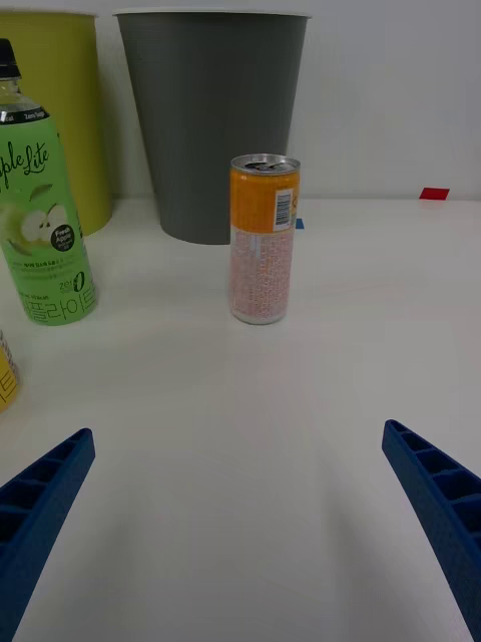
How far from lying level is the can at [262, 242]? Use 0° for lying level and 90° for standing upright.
88 deg

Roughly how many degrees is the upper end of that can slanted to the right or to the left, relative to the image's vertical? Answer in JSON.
{"direction": "right", "degrees": 4}

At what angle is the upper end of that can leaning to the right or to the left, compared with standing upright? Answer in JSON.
{"direction": "right", "degrees": 1}

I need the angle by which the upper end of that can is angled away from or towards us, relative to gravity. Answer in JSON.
{"direction": "towards", "degrees": 1}

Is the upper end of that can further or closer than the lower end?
Closer

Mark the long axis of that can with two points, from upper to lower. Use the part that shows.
[268, 154] and [255, 323]

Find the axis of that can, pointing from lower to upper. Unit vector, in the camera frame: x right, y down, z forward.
(0.04, -0.80, -0.60)

